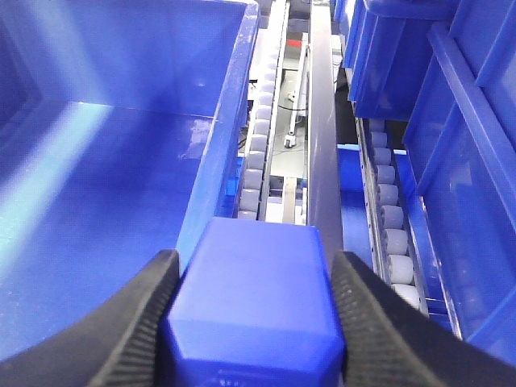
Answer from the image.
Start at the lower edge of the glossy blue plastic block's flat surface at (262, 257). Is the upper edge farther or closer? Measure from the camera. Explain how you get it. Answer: Normal (right, down, forward): [0.06, -0.95, -0.31]
Result: Farther
